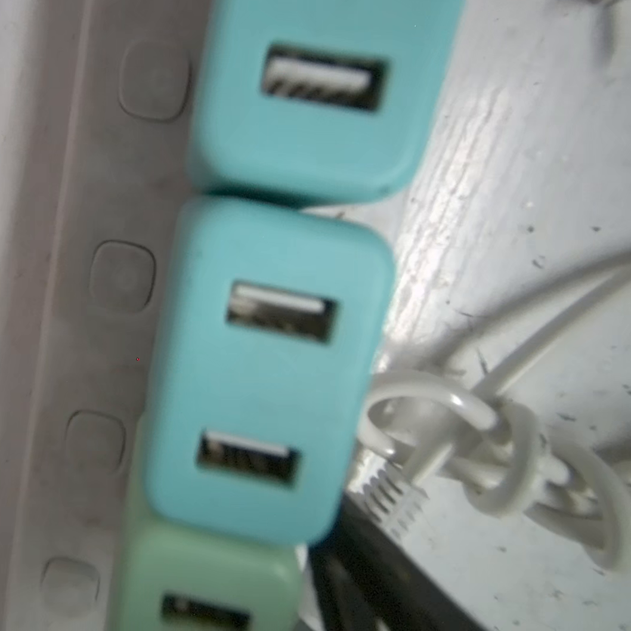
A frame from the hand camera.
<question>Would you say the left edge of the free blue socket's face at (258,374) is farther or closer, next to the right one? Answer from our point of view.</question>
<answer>Closer</answer>
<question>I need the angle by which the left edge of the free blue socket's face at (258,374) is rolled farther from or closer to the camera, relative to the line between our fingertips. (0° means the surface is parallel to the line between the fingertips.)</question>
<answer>Farther from the camera by 6°</answer>
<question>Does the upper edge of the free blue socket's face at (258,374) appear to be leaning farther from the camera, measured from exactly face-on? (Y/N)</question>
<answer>N</answer>
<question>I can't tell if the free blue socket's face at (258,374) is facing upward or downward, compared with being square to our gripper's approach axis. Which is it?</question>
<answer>Upward</answer>
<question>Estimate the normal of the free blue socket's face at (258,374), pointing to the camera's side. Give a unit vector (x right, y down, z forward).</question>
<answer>(0.30, 0.25, -0.92)</answer>
